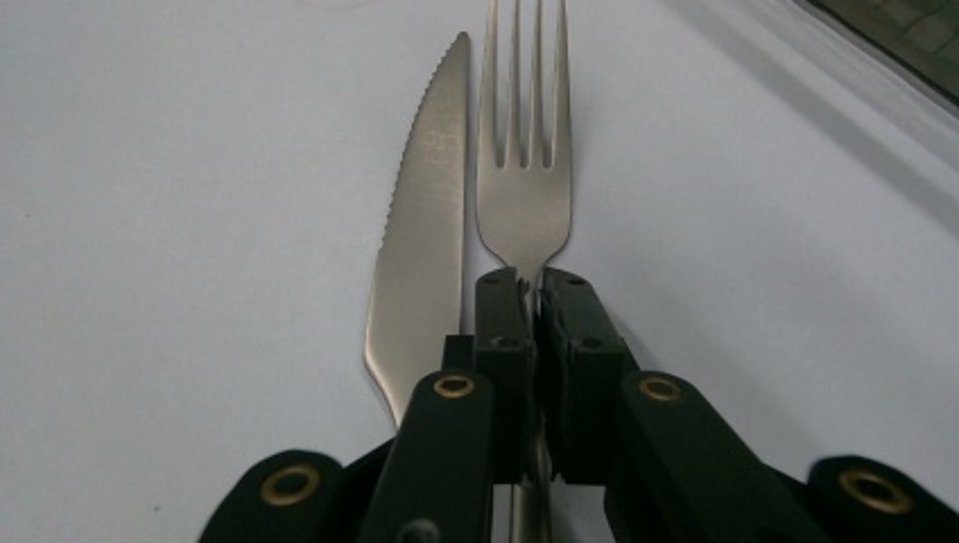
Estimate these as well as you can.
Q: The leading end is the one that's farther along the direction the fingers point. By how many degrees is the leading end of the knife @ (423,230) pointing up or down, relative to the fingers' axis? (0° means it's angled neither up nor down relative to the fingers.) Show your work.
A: Ends: upper (457,31); lower (391,421)
Axis, lower to upper (right, down, forward): [0.12, -0.94, 0.33]
Fingers: [-0.01, -0.31, 0.95]
Result: 53° up
